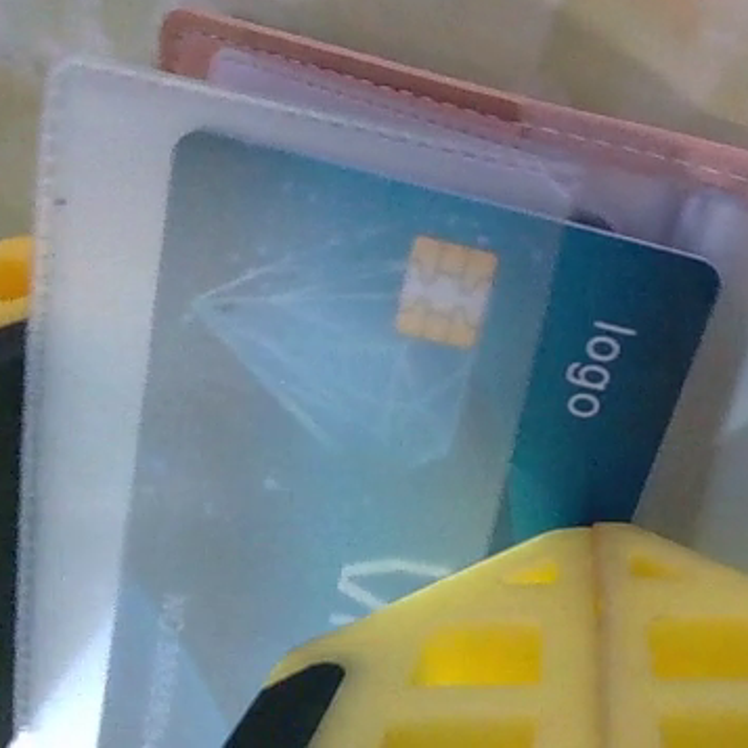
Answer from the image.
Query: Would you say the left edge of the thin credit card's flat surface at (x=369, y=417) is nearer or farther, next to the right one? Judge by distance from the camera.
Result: Farther.
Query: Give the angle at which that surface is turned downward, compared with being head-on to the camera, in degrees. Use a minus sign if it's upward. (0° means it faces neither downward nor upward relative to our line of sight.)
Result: 26
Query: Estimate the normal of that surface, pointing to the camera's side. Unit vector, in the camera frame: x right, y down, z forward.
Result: x=-0.22, y=0.38, z=-0.90
